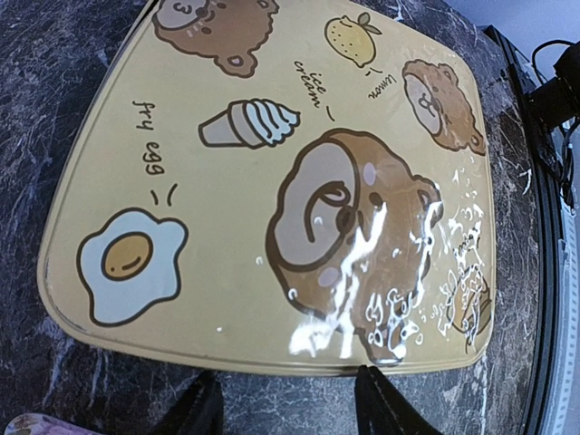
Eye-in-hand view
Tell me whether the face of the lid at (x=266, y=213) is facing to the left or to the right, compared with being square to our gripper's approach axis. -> To the right.
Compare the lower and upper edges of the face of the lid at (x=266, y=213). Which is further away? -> The upper edge.
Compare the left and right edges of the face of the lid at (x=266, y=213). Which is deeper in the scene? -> The right edge.
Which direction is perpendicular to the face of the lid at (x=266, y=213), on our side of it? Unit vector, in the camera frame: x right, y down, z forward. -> x=0.38, y=-0.27, z=-0.89
